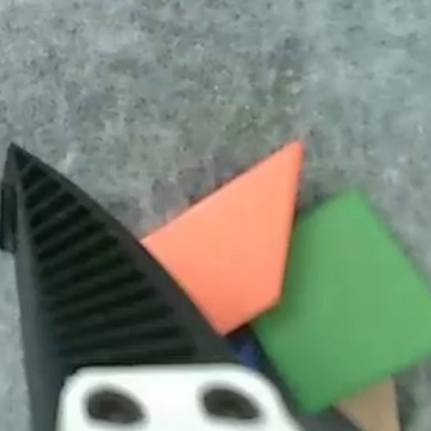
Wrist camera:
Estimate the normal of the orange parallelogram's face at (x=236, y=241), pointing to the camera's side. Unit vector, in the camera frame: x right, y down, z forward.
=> (-0.11, -0.15, -0.98)
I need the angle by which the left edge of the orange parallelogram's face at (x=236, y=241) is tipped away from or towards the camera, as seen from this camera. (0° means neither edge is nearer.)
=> 5 degrees away
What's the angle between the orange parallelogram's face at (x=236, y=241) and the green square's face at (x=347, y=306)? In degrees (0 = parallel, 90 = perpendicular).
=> 6 degrees
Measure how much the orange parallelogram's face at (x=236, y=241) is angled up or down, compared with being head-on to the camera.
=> 7 degrees up
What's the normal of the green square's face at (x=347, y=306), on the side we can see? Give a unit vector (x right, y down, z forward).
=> (0.00, -0.15, -0.99)
